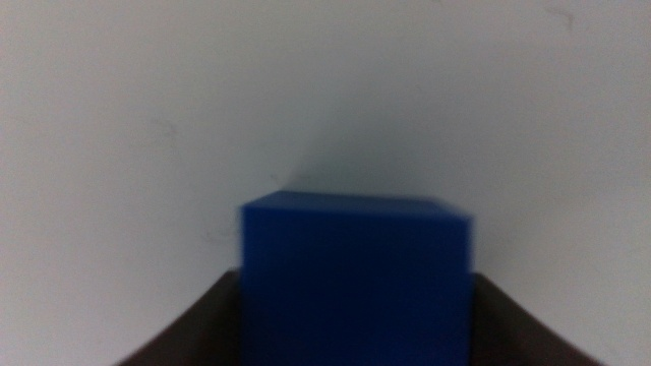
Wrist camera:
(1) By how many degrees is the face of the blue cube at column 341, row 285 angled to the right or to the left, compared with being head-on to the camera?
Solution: To the left by 2 deg.
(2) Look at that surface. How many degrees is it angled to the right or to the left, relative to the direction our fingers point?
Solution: To the left by 4 deg.
